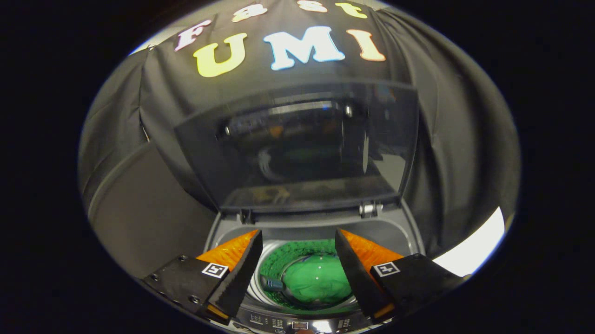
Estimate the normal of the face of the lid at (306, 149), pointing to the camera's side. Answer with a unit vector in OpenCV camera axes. (-0.07, 0.51, -0.86)
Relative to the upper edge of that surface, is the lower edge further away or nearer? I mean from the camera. further away
